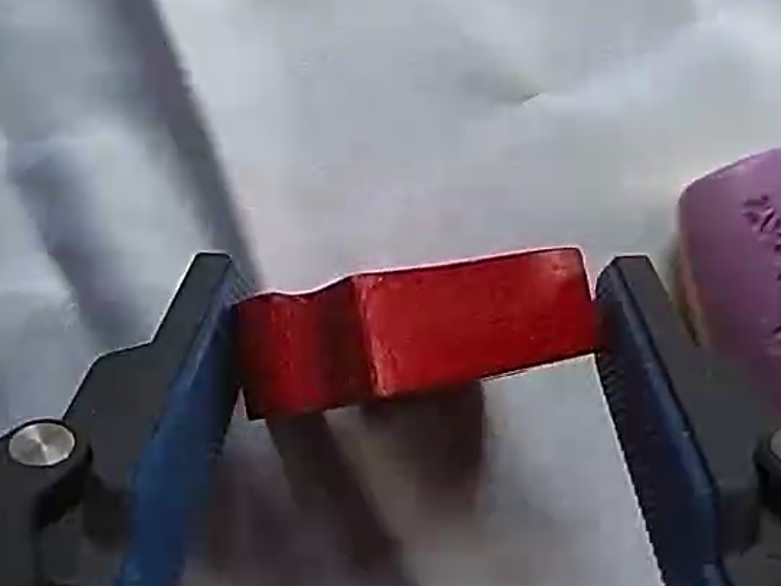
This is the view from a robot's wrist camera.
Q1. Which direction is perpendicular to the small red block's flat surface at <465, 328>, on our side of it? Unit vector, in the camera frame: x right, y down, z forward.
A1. [0.38, -0.12, -0.92]

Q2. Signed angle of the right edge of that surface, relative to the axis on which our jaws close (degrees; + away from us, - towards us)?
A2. 23

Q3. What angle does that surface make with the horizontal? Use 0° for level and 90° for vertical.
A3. 7 degrees

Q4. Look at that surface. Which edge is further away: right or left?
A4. the right edge

